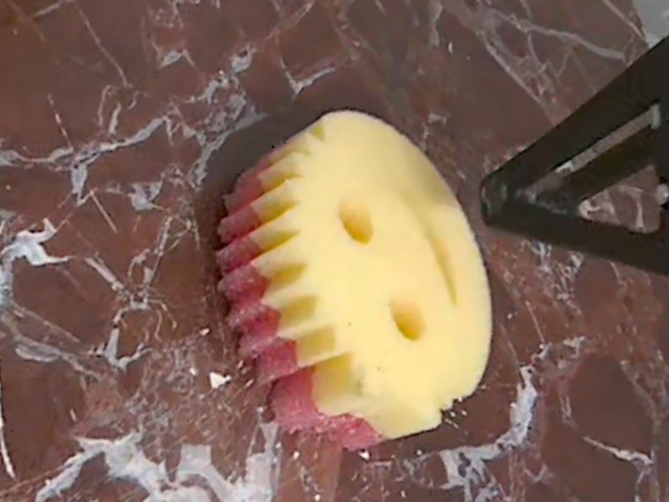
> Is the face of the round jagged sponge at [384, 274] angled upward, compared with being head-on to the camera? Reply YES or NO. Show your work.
Normal (right, down, forward): (0.68, -0.36, -0.64)
Result: YES
